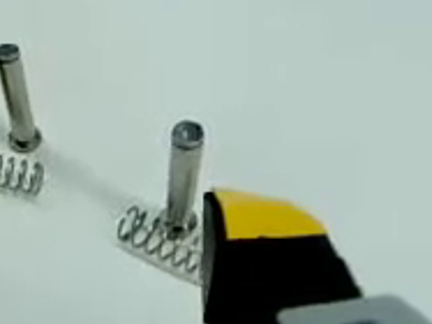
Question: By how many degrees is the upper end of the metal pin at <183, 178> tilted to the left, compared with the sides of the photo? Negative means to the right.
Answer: -6

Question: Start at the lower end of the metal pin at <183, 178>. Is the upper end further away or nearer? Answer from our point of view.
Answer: Nearer.

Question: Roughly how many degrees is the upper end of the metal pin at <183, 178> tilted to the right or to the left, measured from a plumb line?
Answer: 1 degree left.

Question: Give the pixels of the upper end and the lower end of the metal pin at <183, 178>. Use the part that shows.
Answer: <188, 121> and <176, 235>

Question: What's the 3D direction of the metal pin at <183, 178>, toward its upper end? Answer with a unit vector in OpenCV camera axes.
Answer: x=0.09, y=-0.64, z=-0.76

